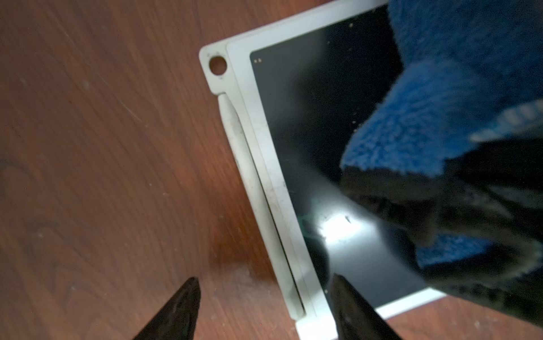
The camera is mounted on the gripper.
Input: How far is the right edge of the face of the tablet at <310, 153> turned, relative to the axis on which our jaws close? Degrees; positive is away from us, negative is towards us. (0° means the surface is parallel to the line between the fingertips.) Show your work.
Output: Normal (right, down, forward): [0.02, 0.13, -0.99]
Line between the fingertips: [1.00, 0.00, 0.02]
Result: 0
